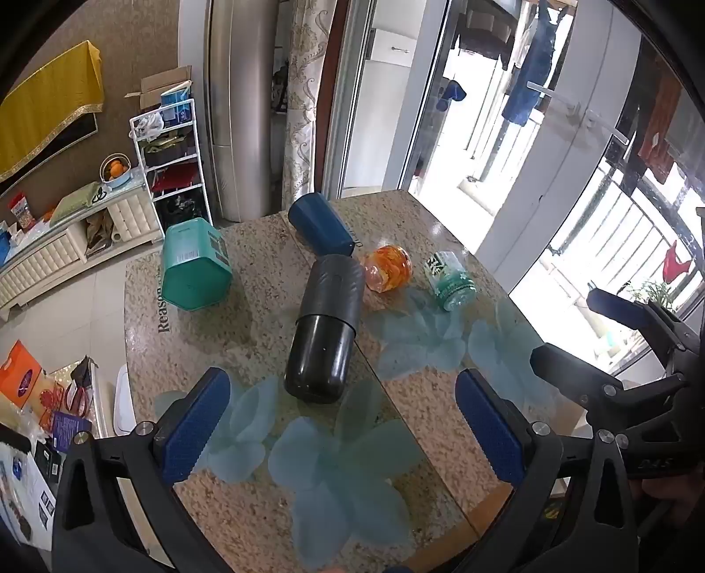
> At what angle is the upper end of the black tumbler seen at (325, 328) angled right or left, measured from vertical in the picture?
Right by 11 degrees
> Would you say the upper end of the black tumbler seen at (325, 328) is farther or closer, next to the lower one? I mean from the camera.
Farther
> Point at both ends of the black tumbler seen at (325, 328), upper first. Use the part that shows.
(339, 254) and (311, 403)
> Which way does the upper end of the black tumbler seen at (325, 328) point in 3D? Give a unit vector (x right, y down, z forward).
x=0.13, y=-0.83, z=0.54
